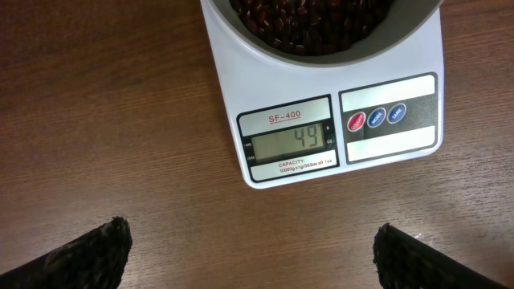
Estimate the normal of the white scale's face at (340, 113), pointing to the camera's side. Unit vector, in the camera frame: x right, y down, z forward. x=-0.01, y=0.28, z=-0.96
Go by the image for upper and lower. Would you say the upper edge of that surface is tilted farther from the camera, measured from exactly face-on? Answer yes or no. No
